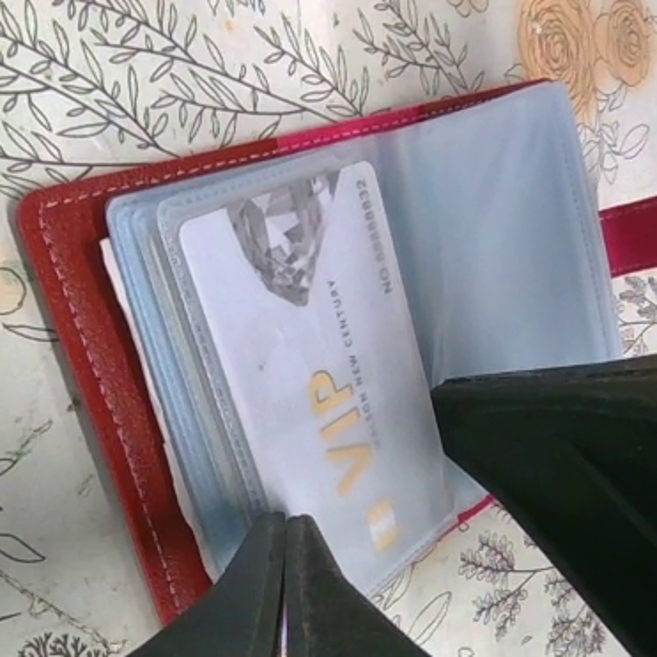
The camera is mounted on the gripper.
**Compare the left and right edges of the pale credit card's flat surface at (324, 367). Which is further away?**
the right edge

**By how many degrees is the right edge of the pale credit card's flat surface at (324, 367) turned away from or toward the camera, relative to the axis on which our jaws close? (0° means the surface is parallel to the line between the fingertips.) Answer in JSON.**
{"direction": "away", "degrees": 41}

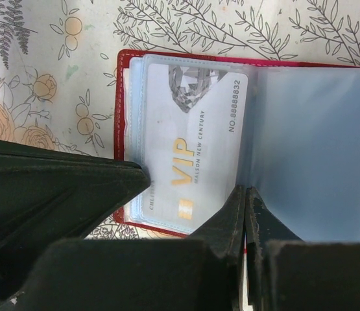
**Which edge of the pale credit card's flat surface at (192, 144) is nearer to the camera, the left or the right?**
the right edge

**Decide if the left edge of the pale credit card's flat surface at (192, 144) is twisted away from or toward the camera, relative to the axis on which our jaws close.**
away

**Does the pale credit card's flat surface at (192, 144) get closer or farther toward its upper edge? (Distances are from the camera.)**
closer

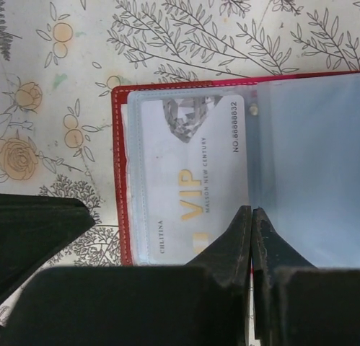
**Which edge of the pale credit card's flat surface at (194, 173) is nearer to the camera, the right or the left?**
the right edge

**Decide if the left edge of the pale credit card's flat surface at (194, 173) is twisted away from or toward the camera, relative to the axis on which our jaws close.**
away

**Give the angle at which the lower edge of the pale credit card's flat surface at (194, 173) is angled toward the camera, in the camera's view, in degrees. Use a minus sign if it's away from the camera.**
-6

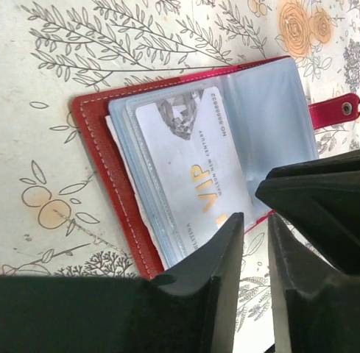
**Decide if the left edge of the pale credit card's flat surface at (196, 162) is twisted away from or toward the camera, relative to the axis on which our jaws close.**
toward

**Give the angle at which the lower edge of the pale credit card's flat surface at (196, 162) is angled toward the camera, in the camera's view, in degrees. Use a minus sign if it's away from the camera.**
2

